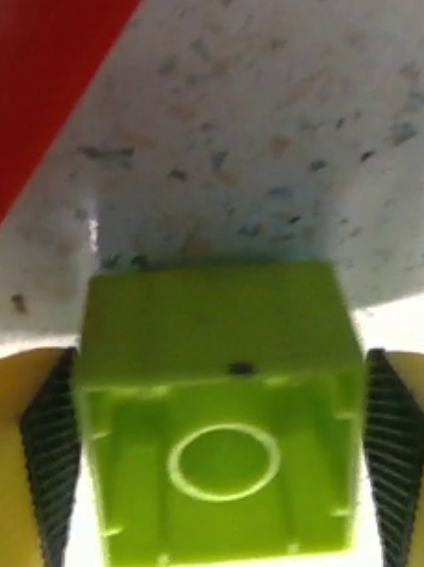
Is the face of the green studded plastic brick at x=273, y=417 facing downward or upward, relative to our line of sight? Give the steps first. Normal (right, down, forward): x=0.05, y=0.56, z=-0.83
Result: Down.
